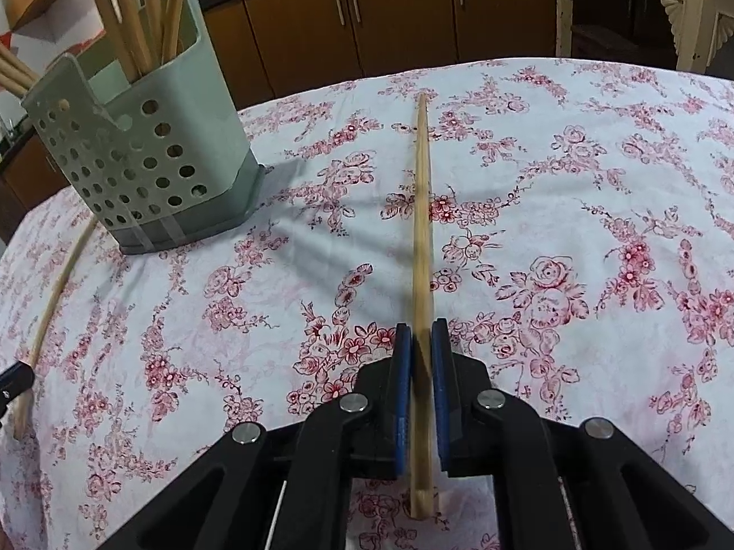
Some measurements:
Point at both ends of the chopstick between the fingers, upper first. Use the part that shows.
(x=422, y=93) and (x=422, y=519)
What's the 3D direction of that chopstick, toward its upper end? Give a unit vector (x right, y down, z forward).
(0.10, -0.80, 0.59)
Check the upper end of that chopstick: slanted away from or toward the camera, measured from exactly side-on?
Away
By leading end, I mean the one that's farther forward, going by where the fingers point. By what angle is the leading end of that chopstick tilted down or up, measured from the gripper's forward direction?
34° up
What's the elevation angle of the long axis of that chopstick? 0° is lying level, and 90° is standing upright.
1°
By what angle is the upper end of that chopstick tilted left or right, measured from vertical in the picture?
0°
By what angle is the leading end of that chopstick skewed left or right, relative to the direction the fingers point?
0°
